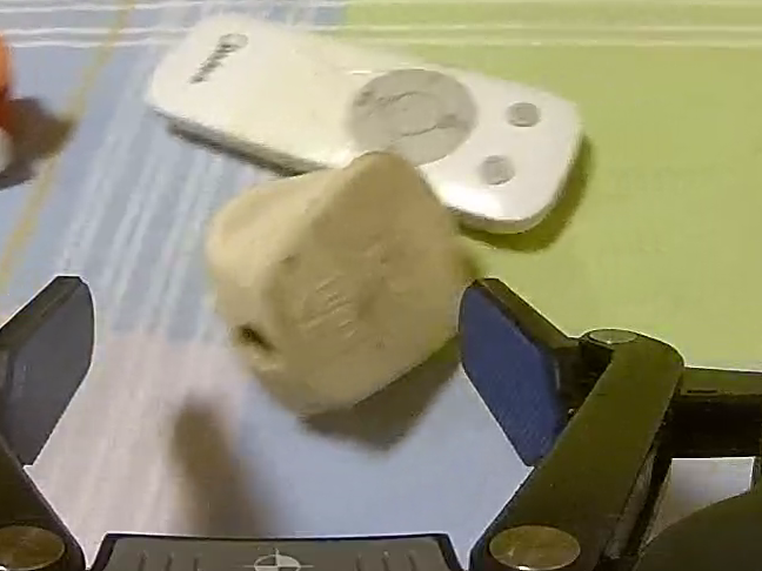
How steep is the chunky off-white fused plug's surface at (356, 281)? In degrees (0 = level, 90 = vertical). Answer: 59 degrees
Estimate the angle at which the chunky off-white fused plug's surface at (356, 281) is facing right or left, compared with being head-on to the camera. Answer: 34 degrees right
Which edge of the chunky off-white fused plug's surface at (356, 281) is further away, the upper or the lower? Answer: lower
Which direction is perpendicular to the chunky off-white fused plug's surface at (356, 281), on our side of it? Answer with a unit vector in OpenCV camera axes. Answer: [0.57, 0.22, -0.80]
